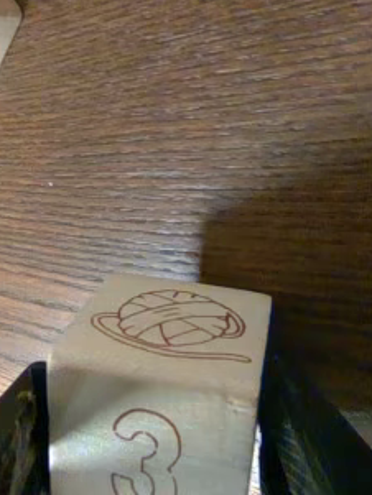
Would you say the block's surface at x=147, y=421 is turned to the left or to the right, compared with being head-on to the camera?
to the left

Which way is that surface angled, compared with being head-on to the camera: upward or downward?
downward

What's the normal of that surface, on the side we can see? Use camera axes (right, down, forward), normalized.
(-0.18, 0.31, -0.93)

